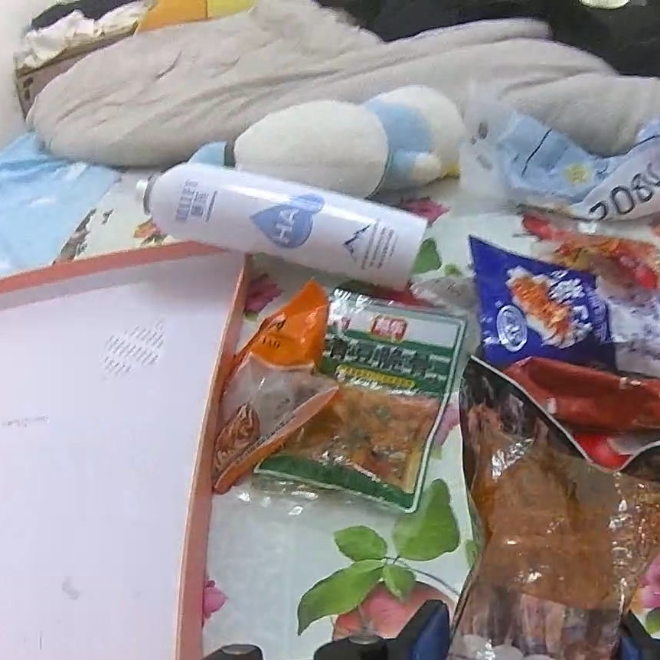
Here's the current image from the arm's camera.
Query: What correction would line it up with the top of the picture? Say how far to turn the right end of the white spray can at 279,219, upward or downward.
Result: Turn it upward by 15°
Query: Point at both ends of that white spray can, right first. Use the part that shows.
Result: 415,260 and 143,187
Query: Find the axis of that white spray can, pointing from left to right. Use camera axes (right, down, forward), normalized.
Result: (0.95, 0.29, -0.05)
